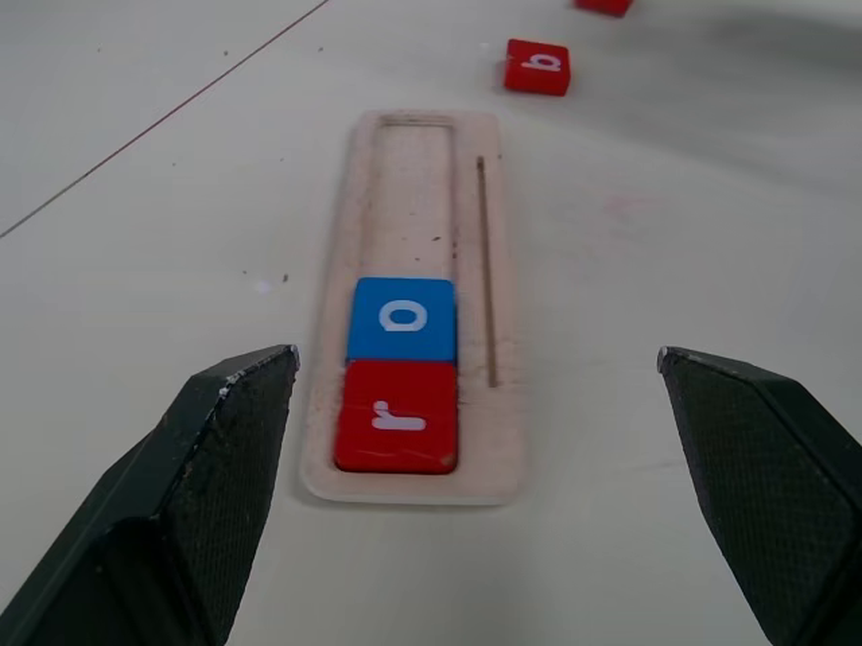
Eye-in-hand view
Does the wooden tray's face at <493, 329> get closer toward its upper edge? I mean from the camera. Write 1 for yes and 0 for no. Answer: 0
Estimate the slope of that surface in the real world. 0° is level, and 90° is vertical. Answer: 4°
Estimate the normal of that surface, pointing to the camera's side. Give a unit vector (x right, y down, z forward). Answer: x=0.12, y=-0.61, z=-0.78
